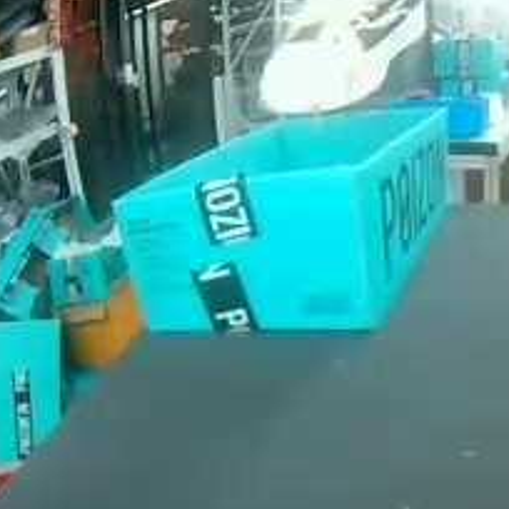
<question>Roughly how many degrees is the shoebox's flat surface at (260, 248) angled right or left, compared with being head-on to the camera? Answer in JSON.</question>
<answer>{"direction": "left", "degrees": 28}</answer>
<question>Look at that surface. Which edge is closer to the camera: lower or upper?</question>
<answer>Upper</answer>
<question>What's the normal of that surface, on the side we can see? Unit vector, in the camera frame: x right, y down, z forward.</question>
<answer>x=-0.44, y=0.40, z=-0.80</answer>
